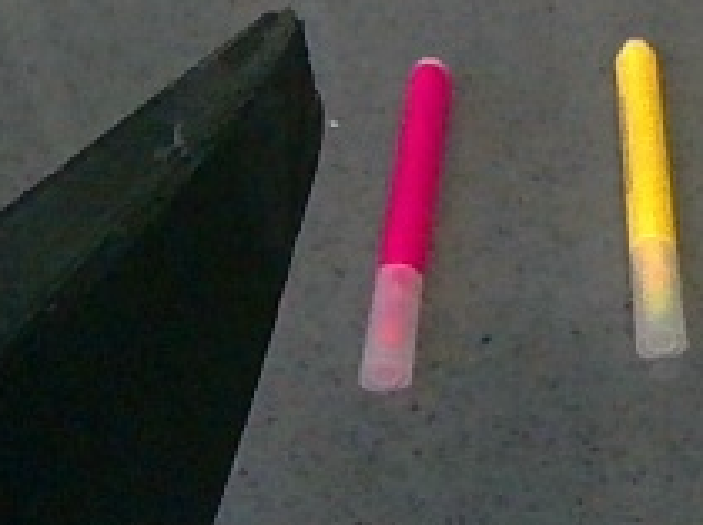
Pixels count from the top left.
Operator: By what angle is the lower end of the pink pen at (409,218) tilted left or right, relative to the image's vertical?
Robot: 9° left
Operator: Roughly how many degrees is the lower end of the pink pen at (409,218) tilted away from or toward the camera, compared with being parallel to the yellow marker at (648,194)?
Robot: 1° away from the camera
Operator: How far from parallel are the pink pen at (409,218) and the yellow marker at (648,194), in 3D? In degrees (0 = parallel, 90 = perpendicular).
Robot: 4°
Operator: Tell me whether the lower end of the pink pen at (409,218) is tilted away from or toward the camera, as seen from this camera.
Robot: Toward the camera
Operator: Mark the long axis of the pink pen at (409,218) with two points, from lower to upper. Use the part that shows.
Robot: (382,390) and (434,58)
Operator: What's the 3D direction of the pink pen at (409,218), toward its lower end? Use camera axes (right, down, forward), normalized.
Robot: (-0.12, 0.81, -0.58)
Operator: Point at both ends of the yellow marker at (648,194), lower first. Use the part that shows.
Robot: (663,357) and (633,41)
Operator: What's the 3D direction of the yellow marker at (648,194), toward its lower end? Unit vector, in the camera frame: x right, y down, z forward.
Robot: (-0.07, 0.80, -0.60)
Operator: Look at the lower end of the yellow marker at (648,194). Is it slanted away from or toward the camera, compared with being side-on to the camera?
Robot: Toward the camera
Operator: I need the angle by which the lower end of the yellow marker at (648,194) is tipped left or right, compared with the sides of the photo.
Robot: 5° right
